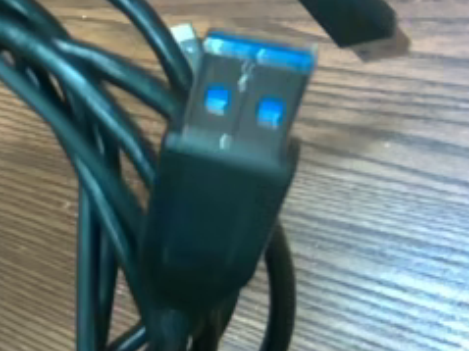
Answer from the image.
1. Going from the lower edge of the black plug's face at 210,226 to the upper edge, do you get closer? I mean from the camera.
yes
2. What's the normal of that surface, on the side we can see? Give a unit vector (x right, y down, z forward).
(-0.14, 0.63, -0.77)
